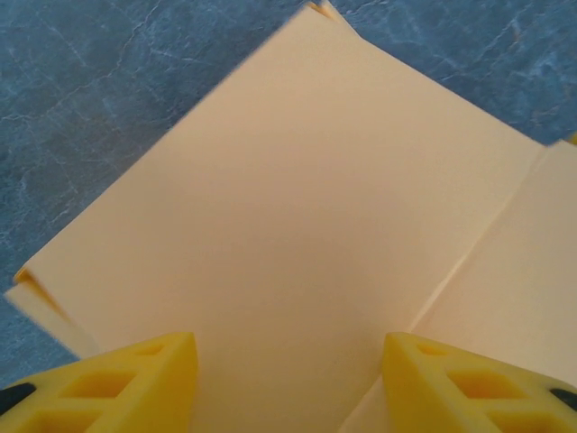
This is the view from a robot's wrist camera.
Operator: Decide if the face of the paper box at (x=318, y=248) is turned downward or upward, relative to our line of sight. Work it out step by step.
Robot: Normal (right, down, forward): (-0.01, -0.31, -0.95)
Result: Up.
